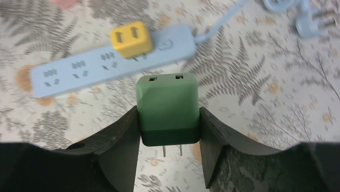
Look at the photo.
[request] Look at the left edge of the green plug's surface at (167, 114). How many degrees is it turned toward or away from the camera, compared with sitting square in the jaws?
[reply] 0 degrees
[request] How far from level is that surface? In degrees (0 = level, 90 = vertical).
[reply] 23 degrees
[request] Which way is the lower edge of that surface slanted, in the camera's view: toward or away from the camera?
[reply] away from the camera
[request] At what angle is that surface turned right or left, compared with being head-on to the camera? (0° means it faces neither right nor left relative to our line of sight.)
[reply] left by 2 degrees
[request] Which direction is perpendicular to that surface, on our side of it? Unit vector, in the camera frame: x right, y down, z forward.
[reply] [-0.02, 0.34, -0.94]
